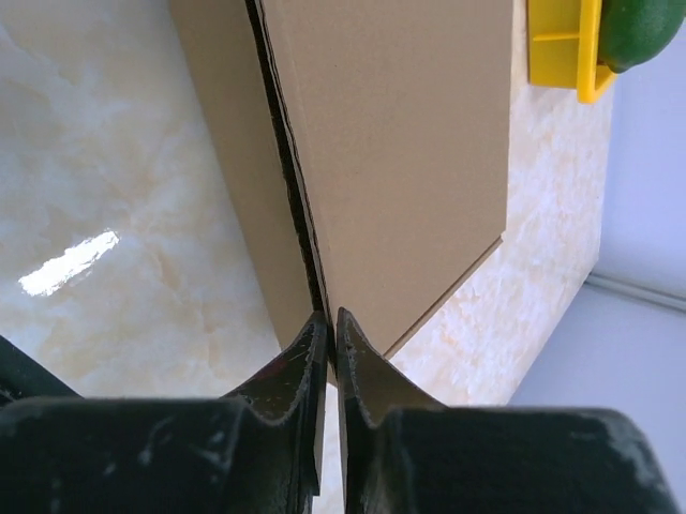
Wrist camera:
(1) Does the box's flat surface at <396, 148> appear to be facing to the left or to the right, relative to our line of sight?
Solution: To the right.
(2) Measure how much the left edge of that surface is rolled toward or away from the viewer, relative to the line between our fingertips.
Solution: 45 deg toward the viewer.
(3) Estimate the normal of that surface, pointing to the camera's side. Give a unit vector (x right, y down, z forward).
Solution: (0.71, 0.24, -0.66)
